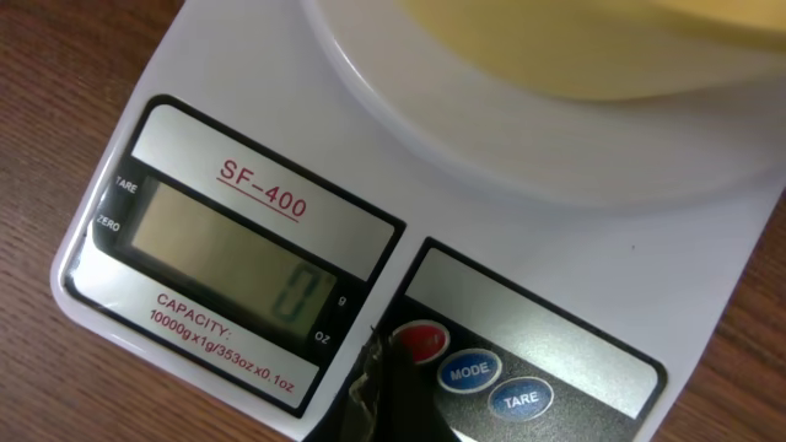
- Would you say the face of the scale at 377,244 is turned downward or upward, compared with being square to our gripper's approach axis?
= Up.
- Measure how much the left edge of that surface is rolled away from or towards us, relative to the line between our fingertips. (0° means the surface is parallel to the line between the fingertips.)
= 1 degree away.
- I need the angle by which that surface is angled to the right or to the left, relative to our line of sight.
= 3 degrees left.
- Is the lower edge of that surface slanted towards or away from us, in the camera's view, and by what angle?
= 7 degrees away.
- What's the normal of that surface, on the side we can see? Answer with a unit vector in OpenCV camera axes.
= (-0.02, 0.06, -1.00)
